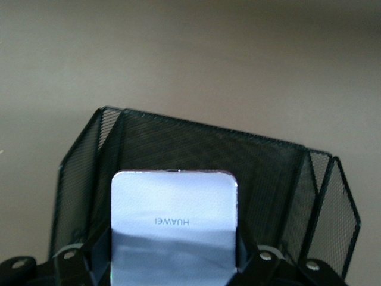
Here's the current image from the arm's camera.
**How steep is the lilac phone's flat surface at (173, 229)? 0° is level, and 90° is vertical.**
7°

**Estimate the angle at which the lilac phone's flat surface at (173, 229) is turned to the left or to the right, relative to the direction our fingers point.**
to the left by 2°

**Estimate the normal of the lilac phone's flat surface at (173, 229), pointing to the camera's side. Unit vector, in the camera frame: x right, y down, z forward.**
x=-0.03, y=-0.02, z=-1.00

